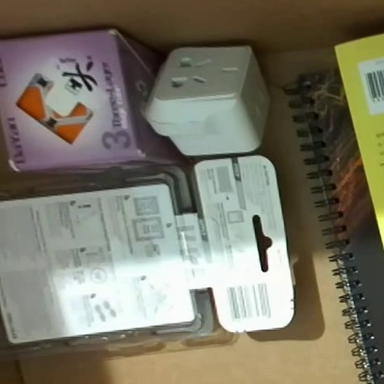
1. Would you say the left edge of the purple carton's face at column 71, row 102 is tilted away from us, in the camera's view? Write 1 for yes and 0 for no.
1
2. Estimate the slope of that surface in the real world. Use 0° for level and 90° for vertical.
4°
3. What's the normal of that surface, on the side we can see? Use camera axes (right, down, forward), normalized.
[-0.41, 0.01, -0.91]
